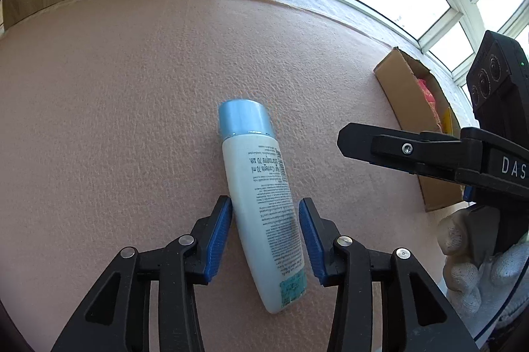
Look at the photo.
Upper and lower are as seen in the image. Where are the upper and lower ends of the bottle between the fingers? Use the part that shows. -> x=240, y=98 and x=289, y=310
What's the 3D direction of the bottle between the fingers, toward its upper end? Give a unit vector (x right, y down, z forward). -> x=-0.22, y=-0.96, z=0.17
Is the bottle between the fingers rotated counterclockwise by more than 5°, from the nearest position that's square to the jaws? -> yes
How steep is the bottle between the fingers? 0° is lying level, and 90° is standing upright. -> 3°
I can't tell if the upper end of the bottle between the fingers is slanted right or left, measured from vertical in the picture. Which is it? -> left
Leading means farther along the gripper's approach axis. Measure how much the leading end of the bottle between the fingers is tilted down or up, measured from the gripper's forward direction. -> up by 56°
